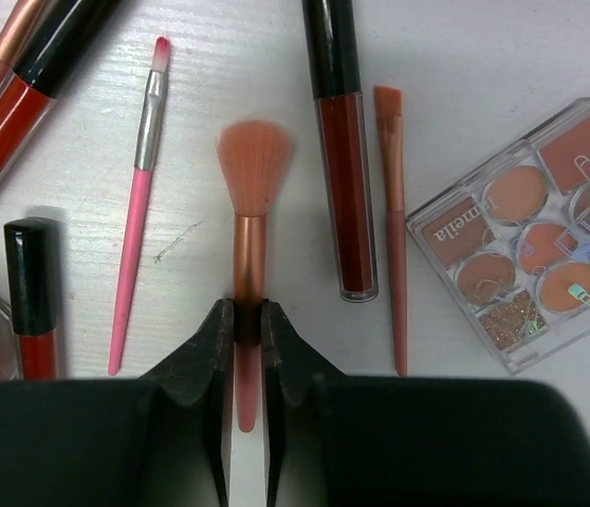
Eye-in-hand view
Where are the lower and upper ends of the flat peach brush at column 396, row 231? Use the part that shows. column 402, row 375 and column 387, row 84
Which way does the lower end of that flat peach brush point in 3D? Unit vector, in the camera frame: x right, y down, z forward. [0.13, 0.92, 0.37]
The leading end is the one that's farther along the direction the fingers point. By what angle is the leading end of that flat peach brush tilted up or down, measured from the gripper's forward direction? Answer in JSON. {"direction": "up", "degrees": 62}
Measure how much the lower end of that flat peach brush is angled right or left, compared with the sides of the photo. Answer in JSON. {"direction": "right", "degrees": 3}
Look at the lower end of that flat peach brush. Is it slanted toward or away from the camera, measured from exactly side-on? Away.
